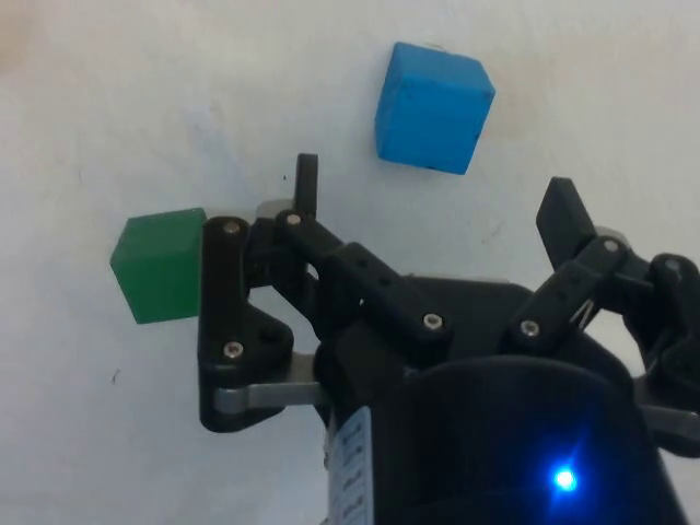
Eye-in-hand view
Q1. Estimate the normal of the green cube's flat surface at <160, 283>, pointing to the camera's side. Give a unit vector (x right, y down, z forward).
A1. (0.04, 0.56, -0.83)

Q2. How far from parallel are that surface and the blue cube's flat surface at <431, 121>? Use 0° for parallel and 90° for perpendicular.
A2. 1 deg.

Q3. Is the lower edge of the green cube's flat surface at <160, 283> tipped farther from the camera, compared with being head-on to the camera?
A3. Yes.

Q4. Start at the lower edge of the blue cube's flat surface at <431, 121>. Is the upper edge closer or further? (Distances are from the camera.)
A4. Closer.

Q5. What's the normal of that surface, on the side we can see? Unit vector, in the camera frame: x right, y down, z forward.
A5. (0.03, 0.57, -0.82)

